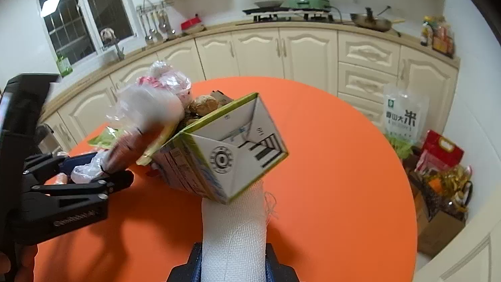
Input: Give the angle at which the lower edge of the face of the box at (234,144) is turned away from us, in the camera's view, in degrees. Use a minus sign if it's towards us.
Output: -2
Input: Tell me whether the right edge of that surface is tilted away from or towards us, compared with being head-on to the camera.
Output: away
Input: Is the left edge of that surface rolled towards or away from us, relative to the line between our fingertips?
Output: towards
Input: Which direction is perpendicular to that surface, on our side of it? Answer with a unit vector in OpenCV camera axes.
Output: (0.62, -0.04, -0.78)
